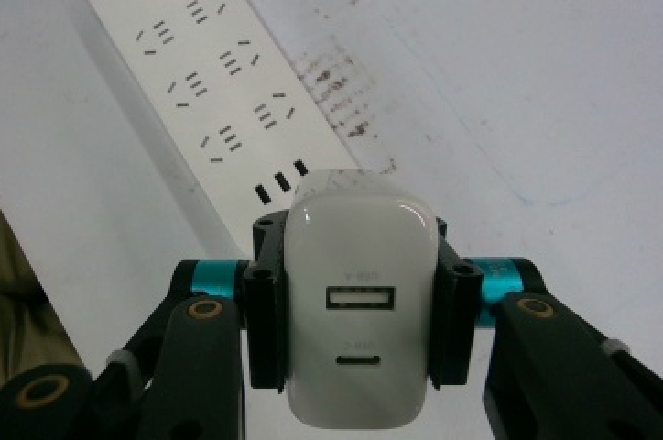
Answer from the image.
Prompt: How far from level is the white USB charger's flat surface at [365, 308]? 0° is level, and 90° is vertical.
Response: 20°

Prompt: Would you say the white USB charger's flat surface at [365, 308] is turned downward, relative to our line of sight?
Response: yes

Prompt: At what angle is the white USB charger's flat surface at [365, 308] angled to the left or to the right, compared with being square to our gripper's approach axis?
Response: 1° left

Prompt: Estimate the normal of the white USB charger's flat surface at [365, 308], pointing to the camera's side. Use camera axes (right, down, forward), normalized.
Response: (0.05, 0.23, -0.97)

